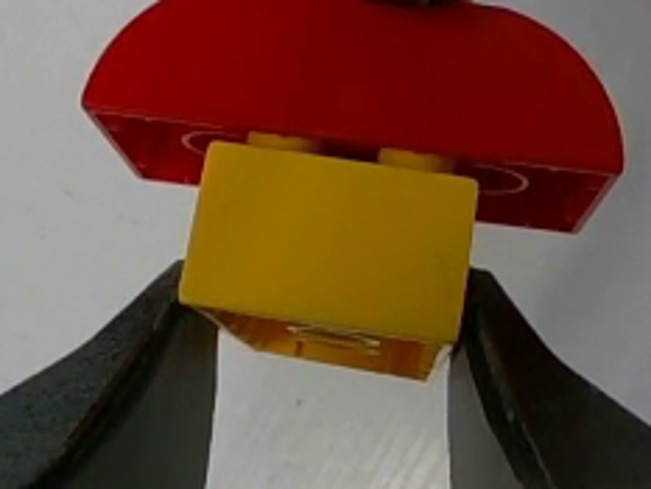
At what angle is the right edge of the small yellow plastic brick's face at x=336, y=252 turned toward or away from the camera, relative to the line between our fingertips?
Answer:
1 degree toward the camera
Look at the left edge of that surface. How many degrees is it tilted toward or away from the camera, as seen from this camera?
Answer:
3 degrees away from the camera
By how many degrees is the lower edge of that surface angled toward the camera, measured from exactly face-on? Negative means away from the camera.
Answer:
6
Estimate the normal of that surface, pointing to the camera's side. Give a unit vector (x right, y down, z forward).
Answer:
[-0.07, -0.10, -0.99]
